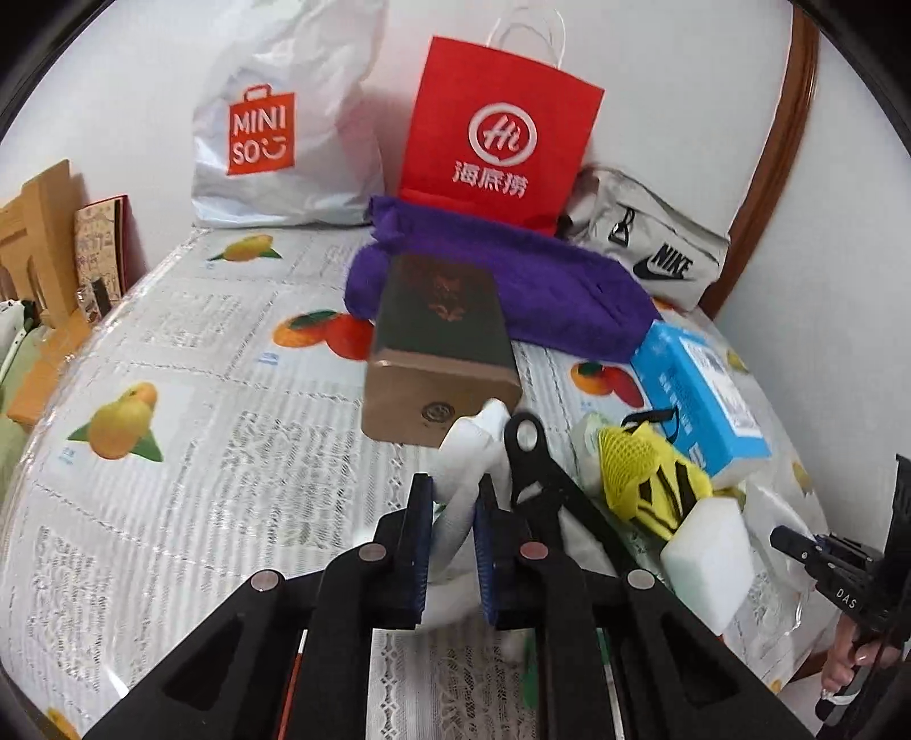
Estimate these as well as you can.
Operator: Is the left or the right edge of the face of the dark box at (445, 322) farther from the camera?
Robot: The right edge.
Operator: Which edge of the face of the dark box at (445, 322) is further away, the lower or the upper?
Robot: The upper edge.
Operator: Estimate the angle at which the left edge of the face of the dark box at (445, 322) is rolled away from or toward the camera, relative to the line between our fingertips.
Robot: Toward the camera by 12°.
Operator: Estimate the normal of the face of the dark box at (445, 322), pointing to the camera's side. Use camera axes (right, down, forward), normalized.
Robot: x=0.23, y=-0.70, z=-0.68
